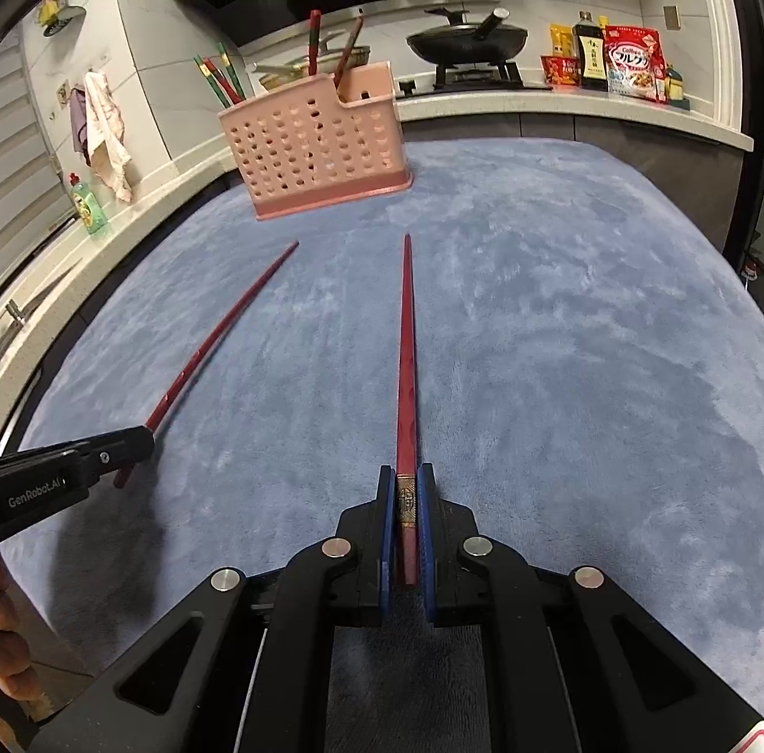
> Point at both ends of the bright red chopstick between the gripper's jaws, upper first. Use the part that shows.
<407, 234> and <406, 585>
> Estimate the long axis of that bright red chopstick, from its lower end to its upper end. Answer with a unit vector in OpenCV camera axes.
(0.05, -0.71, 0.71)
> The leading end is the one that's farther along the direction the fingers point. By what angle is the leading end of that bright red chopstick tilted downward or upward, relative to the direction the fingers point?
up by 32°
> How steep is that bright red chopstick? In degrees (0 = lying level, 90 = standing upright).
5°
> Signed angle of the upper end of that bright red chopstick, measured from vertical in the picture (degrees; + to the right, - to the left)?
0
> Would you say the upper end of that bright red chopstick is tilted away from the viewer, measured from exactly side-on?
yes
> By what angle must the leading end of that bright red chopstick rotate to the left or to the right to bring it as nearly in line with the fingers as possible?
0°
